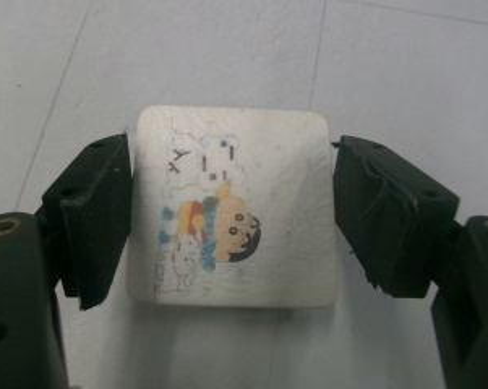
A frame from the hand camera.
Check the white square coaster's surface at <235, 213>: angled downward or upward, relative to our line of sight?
Up.
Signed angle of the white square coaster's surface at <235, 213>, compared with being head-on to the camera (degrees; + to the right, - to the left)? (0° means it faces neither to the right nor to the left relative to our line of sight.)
5
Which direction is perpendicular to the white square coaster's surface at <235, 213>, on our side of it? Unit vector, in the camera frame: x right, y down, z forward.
(0.11, -0.20, -0.97)
